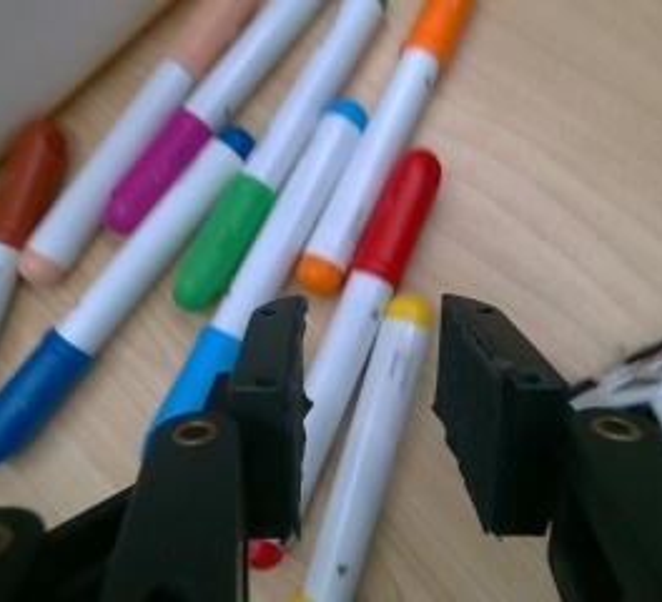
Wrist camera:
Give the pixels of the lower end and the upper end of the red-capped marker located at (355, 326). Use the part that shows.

(288, 507) and (421, 147)

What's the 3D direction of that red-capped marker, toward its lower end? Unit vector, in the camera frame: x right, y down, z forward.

[-0.35, 0.92, -0.18]

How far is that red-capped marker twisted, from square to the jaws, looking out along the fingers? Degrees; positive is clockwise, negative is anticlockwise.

23

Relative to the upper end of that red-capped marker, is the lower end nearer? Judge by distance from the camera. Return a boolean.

True

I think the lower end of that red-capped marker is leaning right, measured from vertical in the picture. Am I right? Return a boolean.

False

